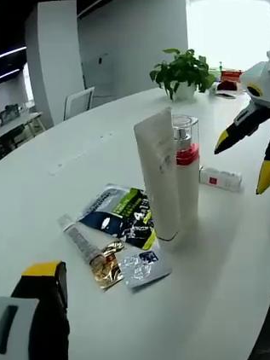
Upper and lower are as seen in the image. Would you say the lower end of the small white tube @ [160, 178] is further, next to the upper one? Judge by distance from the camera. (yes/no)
Yes

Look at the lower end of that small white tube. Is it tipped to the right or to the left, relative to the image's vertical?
To the right

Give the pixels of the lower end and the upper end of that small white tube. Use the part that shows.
[171, 246] and [151, 109]

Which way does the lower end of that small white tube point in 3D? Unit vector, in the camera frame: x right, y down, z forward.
[0.20, 0.82, 0.54]

